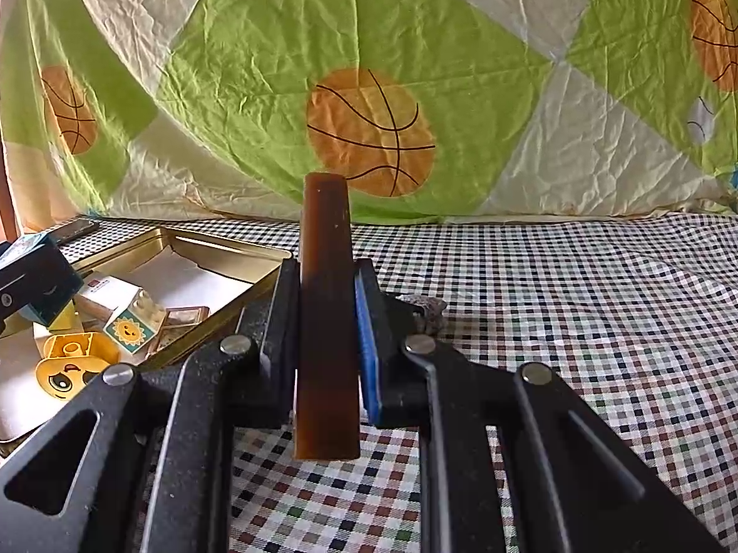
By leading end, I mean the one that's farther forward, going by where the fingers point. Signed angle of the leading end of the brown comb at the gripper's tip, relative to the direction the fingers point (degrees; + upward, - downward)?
30
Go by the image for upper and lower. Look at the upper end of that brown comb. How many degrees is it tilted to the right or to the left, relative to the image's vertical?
0°.
